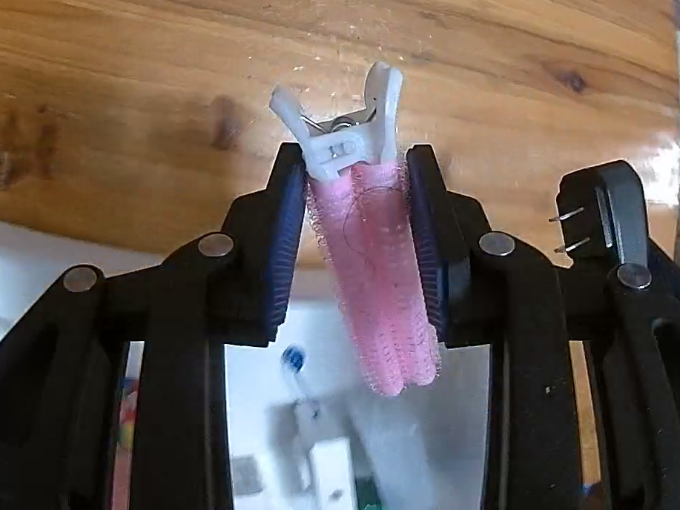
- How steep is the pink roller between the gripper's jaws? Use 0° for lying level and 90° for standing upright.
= 14°.
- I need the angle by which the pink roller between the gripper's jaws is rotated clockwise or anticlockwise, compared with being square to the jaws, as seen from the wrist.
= 13° anticlockwise.
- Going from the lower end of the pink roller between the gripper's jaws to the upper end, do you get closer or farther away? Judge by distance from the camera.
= Closer.
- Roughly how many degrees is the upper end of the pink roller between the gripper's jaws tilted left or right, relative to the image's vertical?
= 14° left.
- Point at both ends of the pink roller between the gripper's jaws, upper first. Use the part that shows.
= x=351, y=164 and x=407, y=392
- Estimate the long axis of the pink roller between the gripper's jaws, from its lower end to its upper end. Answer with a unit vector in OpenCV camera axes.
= [-0.22, -0.84, -0.50]
